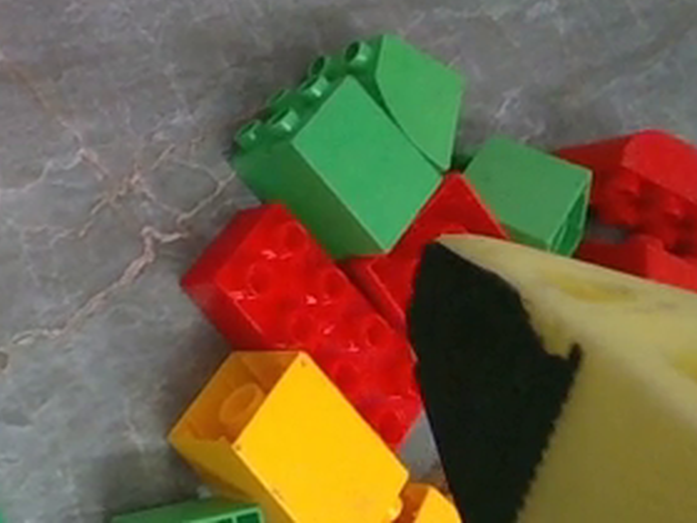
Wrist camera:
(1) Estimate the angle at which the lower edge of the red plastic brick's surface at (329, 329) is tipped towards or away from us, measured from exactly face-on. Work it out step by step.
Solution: Normal (right, down, forward): [0.56, -0.07, -0.83]
Result: Towards us by 1°
